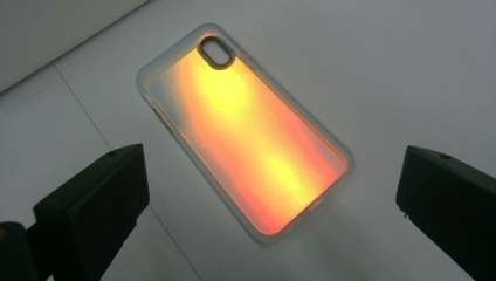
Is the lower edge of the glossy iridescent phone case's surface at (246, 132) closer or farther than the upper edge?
closer
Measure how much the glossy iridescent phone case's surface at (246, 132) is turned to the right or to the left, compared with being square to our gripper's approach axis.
left by 6°
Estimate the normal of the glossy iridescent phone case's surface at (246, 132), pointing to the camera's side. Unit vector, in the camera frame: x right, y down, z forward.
(-0.07, -0.34, -0.94)
